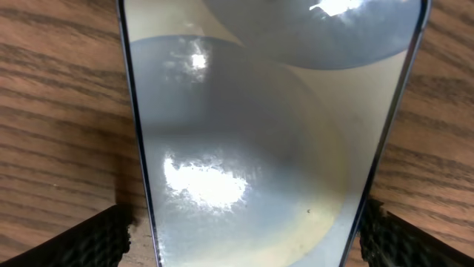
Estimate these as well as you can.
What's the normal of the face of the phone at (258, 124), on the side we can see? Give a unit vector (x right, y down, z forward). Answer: x=-0.01, y=0.41, z=-0.91
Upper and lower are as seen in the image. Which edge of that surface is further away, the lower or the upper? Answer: lower
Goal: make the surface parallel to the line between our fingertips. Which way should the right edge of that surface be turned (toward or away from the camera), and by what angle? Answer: 0°
